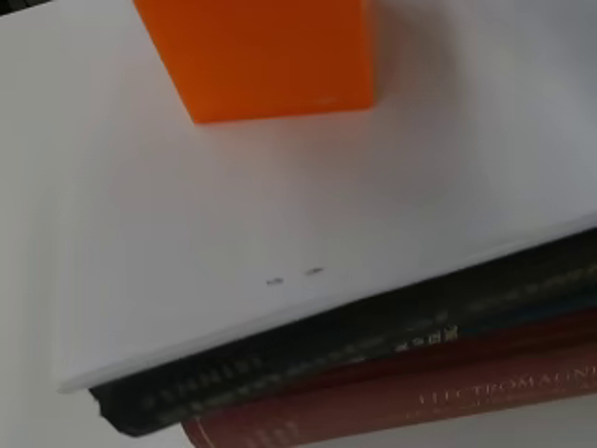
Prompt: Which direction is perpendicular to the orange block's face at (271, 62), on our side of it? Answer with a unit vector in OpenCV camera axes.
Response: (-0.06, 0.85, -0.52)

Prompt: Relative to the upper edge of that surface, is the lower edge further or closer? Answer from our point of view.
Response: Further.

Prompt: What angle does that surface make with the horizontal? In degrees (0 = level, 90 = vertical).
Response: 88 deg.

